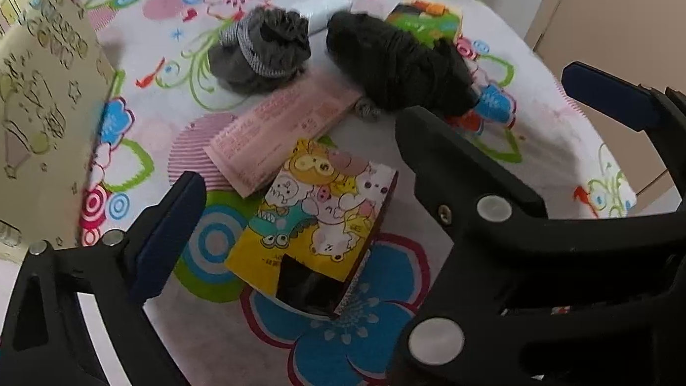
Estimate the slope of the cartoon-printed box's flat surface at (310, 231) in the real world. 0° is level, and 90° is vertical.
2°

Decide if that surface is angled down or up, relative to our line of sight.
up

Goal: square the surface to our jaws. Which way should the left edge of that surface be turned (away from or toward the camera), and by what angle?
turn it away from the camera by 3°

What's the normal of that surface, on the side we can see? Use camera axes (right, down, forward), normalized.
(0.12, -0.37, -0.92)

